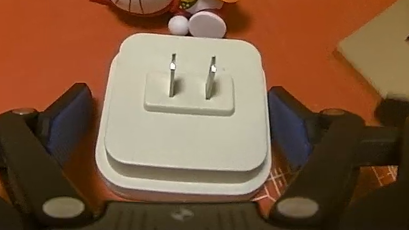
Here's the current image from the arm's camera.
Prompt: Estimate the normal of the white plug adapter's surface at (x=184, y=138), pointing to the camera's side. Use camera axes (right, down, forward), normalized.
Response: [0.09, -0.52, -0.85]

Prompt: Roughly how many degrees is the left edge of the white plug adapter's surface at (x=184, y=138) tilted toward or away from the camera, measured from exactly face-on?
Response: 3 degrees toward

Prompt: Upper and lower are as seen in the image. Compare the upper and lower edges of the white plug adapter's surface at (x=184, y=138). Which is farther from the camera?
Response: upper

